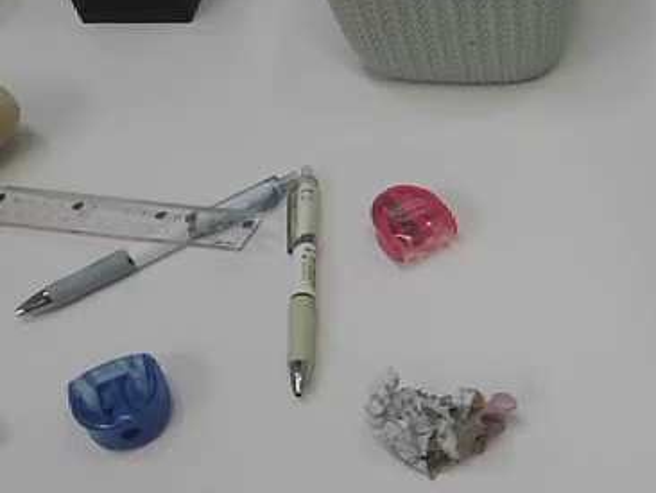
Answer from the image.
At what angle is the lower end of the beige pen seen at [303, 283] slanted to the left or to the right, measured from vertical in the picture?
1° left
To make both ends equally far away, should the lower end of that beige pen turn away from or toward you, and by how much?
turn it 43° away from me
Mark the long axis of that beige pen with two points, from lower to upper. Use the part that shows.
[301, 397] and [304, 167]
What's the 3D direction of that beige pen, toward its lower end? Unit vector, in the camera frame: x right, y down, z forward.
(-0.01, 0.72, -0.70)
